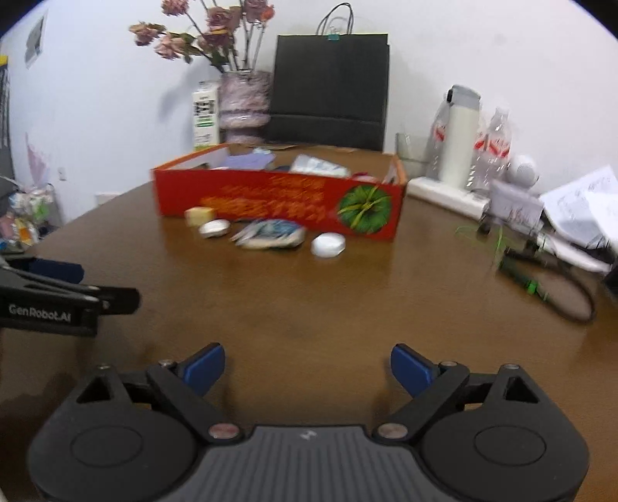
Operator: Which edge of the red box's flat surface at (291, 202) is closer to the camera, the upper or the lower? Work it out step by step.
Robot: Normal (right, down, forward): (-0.22, 0.51, -0.83)
Result: Upper
